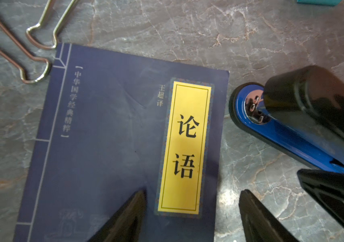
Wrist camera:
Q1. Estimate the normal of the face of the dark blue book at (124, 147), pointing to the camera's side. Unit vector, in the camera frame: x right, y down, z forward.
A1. x=-0.02, y=-0.09, z=-1.00

